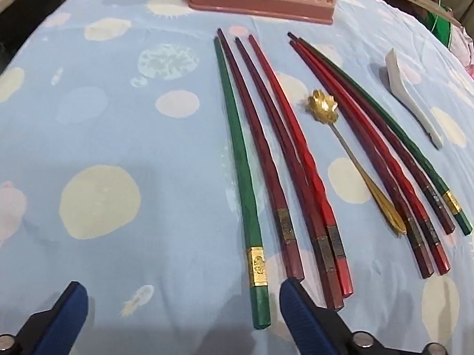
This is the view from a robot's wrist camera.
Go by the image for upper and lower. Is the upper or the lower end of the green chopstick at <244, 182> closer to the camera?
The lower end

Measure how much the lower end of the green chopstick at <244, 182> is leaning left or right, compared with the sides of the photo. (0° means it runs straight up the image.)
9° right

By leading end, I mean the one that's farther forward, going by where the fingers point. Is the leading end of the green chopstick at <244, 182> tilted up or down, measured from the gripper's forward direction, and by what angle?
46° up

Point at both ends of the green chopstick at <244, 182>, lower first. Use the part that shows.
<262, 329> and <215, 37>

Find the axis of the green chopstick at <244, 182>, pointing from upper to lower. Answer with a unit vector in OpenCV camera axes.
x=0.12, y=0.83, z=-0.54

